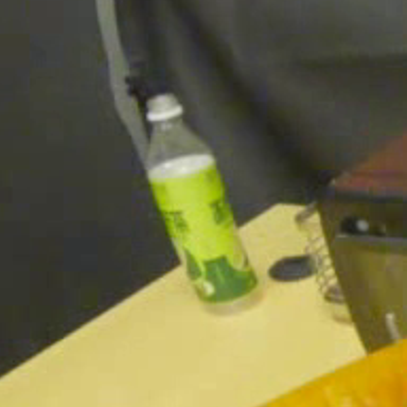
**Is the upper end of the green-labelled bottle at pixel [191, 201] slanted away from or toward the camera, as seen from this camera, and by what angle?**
toward by 5 degrees

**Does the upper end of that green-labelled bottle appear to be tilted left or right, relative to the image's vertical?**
left

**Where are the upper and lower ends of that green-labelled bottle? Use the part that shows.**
[160, 96] and [233, 303]

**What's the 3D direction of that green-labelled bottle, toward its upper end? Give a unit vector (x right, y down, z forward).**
(-0.29, -0.95, -0.08)

